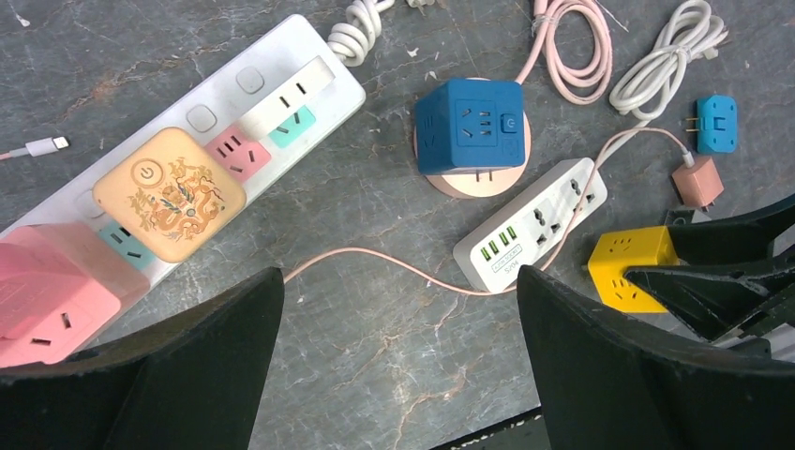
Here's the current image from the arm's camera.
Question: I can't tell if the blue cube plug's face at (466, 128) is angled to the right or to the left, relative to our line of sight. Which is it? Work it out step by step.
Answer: Normal (right, down, forward): x=0.32, y=0.02, z=-0.95
Result: right

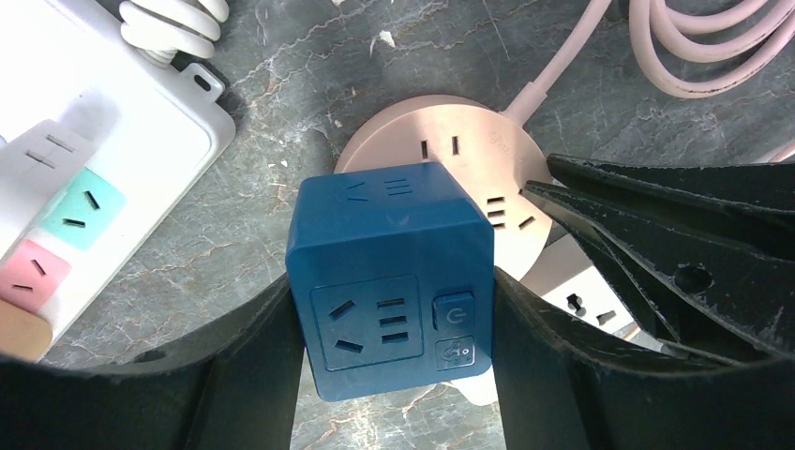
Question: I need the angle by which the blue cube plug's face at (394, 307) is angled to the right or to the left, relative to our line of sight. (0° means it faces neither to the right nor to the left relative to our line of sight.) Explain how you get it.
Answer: Normal (right, down, forward): x=0.14, y=0.39, z=-0.91
Result: right by 9°

